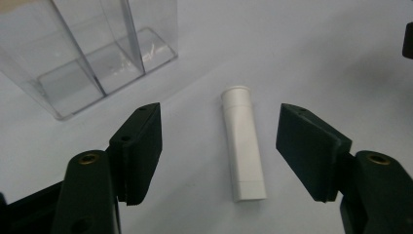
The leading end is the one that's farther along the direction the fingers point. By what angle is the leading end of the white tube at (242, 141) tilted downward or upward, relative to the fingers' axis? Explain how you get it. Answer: Ends: upper (234, 86); lower (250, 200)
Axis, lower to upper (right, down, forward): x=-0.06, y=-0.90, z=0.43
Fingers: x=0.00, y=-0.30, z=0.95
Result: Upward by 47°.
